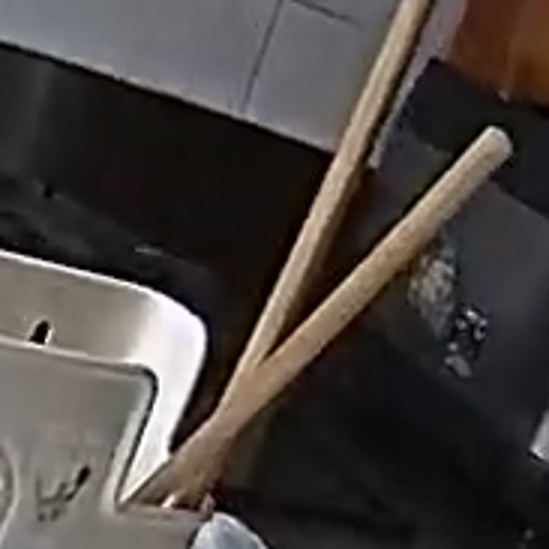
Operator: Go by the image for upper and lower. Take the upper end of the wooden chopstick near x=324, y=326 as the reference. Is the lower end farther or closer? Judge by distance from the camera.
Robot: farther
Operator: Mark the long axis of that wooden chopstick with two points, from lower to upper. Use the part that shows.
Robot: x=138, y=517 and x=504, y=132
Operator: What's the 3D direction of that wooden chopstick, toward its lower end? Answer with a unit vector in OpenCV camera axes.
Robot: x=-0.60, y=0.64, z=0.48
